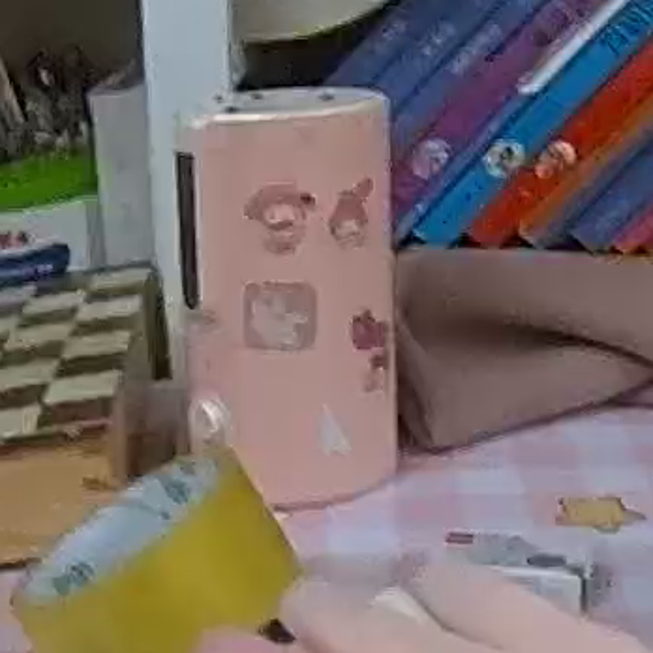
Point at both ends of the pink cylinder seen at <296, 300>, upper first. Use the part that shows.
<289, 94> and <308, 507>
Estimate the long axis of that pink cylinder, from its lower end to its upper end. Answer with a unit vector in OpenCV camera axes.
[-0.05, -0.96, -0.27]
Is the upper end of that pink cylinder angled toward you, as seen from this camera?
yes
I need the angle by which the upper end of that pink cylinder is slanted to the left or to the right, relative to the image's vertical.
left by 3 degrees
